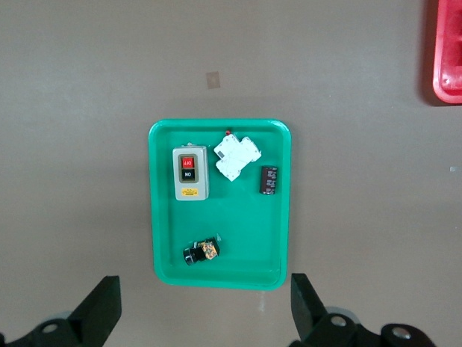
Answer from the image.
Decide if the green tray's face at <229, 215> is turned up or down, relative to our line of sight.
Down

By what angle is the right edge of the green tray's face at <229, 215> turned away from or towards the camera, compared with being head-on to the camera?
6 degrees towards the camera

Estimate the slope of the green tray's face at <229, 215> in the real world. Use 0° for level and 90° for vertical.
0 degrees

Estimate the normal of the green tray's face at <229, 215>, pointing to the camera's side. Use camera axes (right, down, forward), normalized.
[-0.09, 0.18, -0.98]

